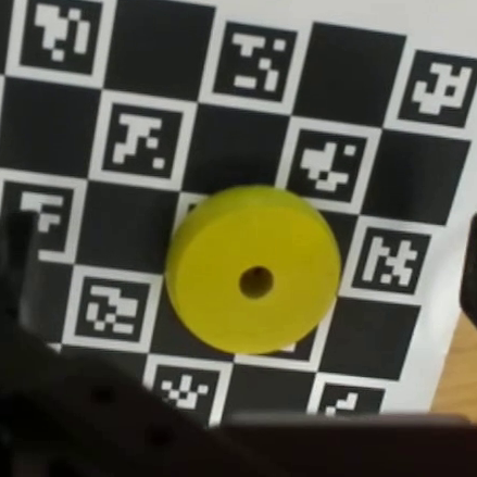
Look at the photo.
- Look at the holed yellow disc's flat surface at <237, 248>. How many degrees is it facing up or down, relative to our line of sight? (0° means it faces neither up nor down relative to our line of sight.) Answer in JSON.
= {"direction": "down", "degrees": 24}
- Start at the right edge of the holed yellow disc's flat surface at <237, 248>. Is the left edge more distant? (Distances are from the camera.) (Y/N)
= N
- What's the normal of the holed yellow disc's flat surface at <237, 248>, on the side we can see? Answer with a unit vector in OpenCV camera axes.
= [0.20, 0.38, -0.90]
